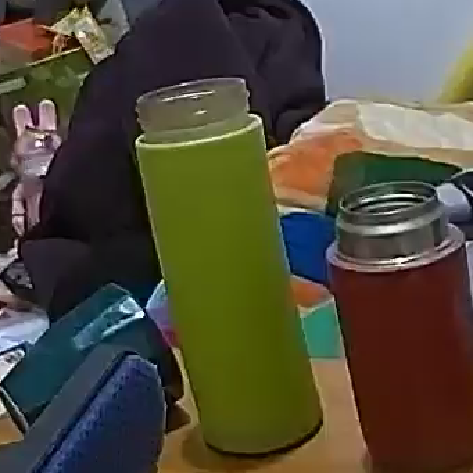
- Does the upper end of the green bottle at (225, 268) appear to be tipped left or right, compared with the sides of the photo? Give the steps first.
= Ends: upper (186, 83); lower (274, 451)
Result: Left.
